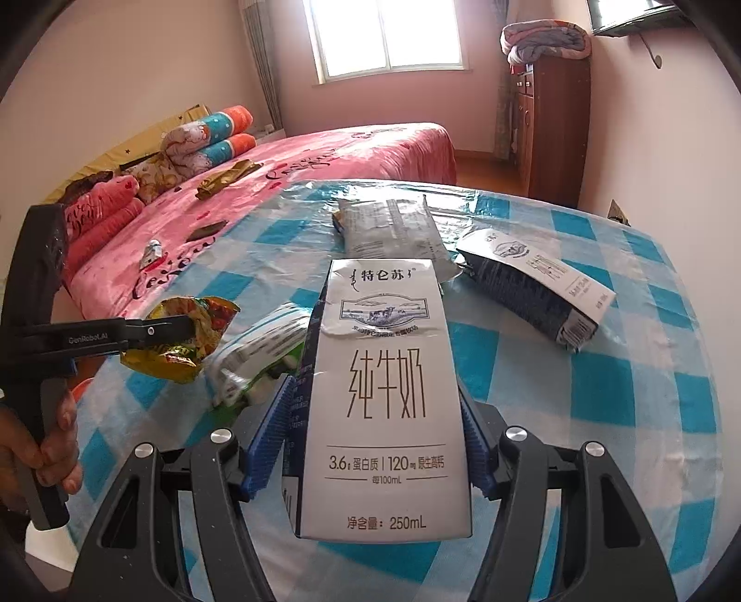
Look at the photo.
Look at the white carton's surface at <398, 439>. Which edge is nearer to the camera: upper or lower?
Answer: lower
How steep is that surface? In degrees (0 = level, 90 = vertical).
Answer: 6 deg
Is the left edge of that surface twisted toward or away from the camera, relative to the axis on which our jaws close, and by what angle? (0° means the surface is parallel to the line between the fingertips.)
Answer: away by 1 deg
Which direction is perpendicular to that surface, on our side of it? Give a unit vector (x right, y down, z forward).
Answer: x=-0.03, y=-0.67, z=-0.74
